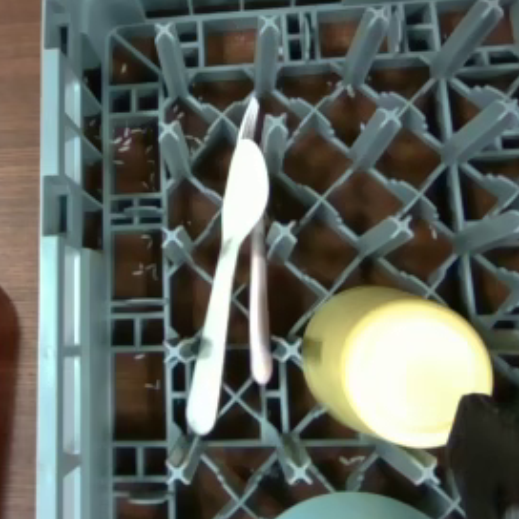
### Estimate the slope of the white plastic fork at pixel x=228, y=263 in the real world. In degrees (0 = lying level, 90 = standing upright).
12°

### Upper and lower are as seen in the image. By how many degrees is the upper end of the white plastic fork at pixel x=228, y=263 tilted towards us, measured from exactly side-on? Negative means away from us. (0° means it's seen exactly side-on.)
6

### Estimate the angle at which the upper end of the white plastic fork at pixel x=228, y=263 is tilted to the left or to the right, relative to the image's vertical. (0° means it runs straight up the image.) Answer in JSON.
{"direction": "right", "degrees": 12}

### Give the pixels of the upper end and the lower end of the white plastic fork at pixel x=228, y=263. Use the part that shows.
x=261, y=101 and x=193, y=432

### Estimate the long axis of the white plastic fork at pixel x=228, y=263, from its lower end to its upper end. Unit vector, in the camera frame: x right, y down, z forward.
[0.21, -0.98, -0.08]

